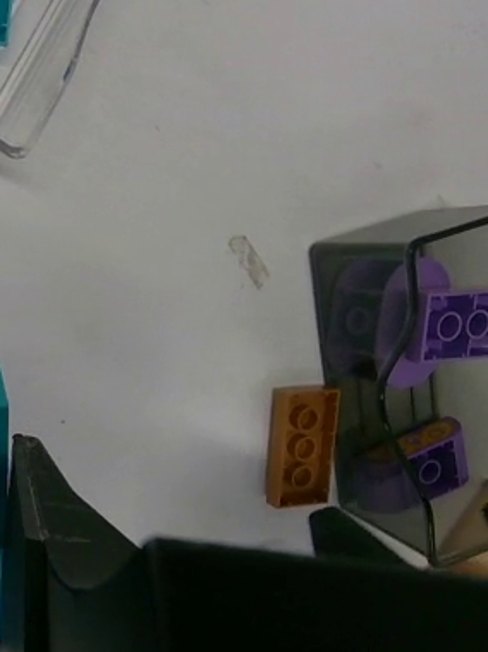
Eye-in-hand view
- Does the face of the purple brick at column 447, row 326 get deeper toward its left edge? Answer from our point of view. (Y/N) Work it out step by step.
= Normal (right, down, forward): x=0.46, y=-0.02, z=-0.89
Result: N
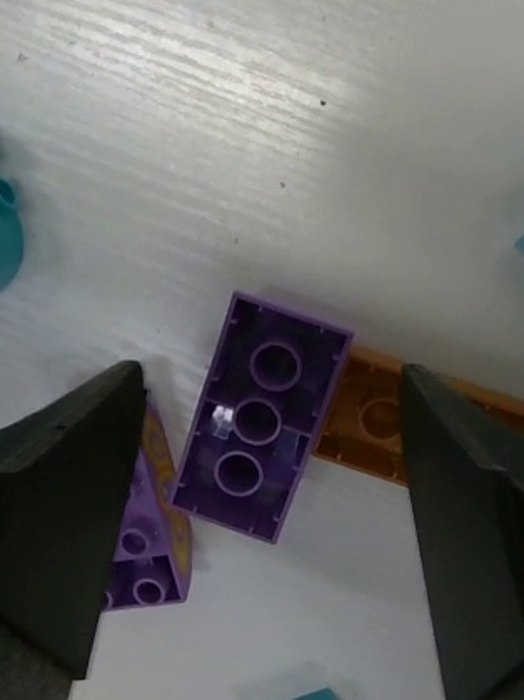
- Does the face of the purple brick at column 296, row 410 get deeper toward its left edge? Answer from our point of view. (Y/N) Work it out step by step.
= Normal (right, down, forward): x=-0.24, y=0.29, z=-0.93
Result: Y
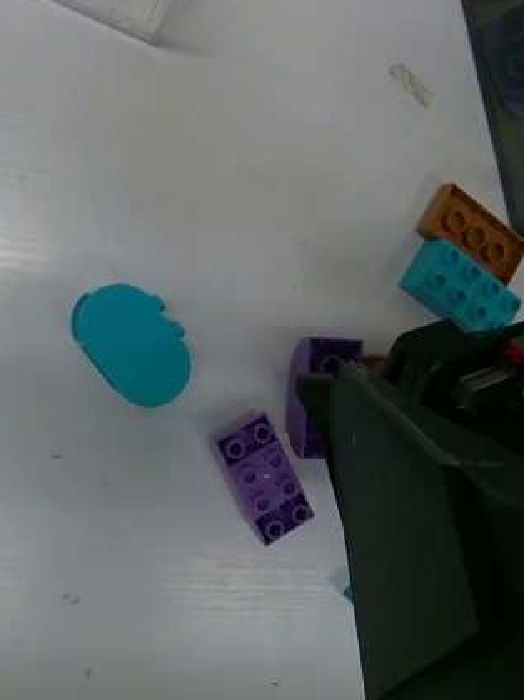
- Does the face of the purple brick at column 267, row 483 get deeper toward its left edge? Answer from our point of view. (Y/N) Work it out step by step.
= Normal (right, down, forward): x=0.34, y=0.05, z=-0.94
Result: N
